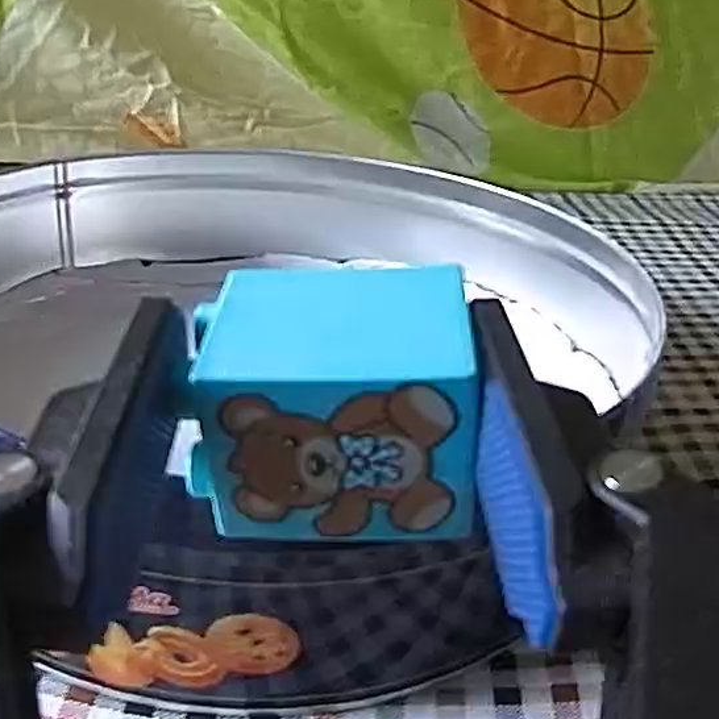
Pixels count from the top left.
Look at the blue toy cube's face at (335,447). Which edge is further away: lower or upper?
The lower edge.

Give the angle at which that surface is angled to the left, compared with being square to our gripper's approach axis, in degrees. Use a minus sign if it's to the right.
6

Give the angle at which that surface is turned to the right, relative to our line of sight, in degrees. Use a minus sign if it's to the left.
-6

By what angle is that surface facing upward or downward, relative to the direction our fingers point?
3° downward.

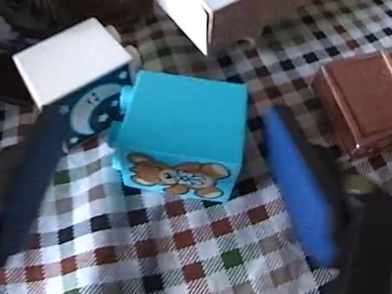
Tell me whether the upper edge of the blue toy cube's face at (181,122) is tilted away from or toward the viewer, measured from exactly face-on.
Away from the viewer.

